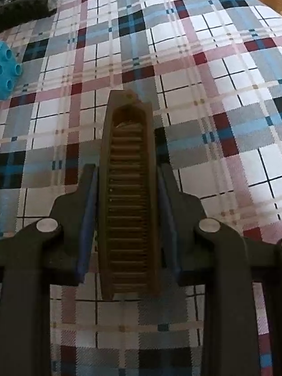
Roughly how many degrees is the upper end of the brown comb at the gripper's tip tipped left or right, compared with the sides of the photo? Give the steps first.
Ends: upper (125,90); lower (130,298)
Result: 1° left.

